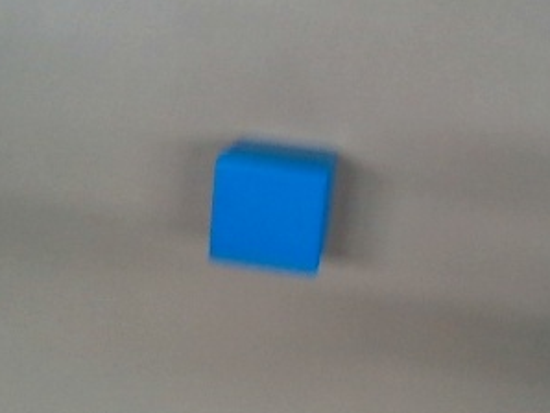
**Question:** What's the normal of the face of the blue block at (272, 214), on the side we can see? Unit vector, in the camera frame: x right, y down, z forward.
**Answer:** (-0.13, 0.29, -0.95)

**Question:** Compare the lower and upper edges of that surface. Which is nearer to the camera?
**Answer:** upper

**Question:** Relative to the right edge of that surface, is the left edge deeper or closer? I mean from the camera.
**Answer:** deeper

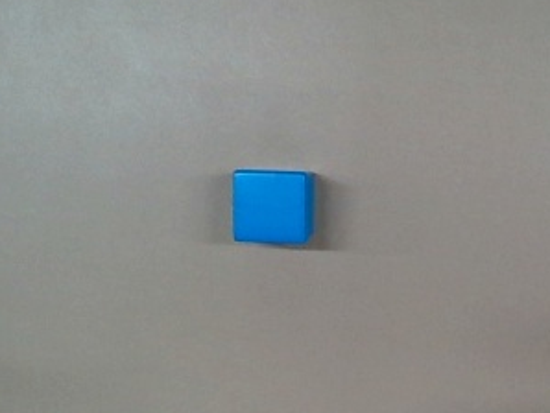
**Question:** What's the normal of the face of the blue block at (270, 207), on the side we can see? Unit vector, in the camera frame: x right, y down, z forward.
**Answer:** (-0.12, 0.06, -0.99)

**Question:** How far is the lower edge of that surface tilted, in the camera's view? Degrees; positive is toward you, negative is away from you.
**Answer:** -4

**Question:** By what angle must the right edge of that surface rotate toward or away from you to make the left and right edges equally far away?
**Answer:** turn it 7° away from me

